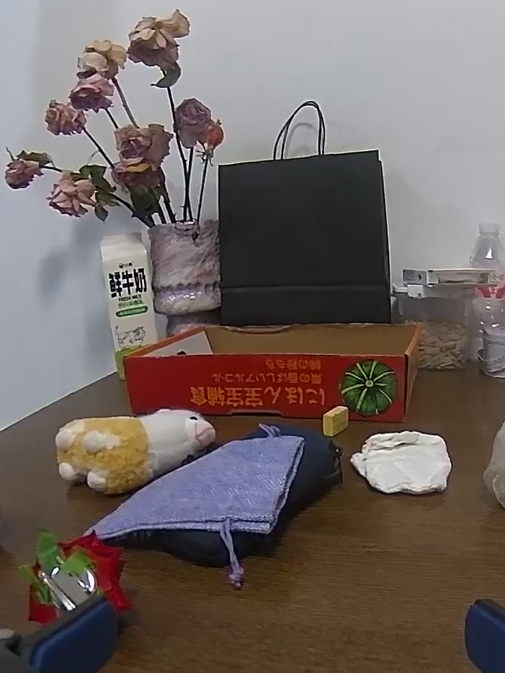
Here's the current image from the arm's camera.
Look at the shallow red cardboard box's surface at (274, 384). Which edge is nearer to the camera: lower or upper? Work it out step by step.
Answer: Normal (right, down, forward): x=-0.34, y=0.21, z=-0.92
Result: The upper edge.
